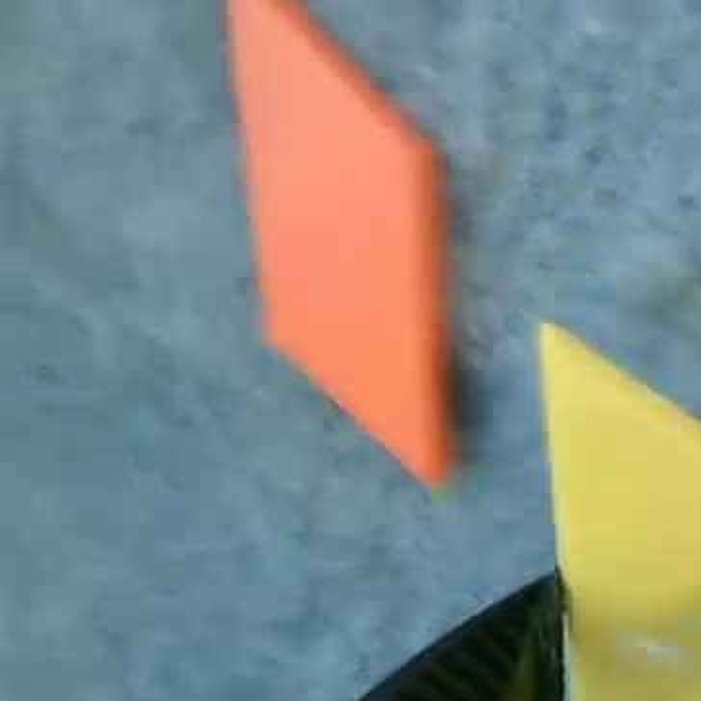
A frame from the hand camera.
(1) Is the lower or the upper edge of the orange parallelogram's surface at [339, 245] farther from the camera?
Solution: Lower.
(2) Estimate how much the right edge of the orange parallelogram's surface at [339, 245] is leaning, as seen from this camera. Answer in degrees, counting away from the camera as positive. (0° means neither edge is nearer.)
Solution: -27
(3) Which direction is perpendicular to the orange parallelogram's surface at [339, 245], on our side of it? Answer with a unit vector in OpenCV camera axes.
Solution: (-0.44, 0.27, -0.86)
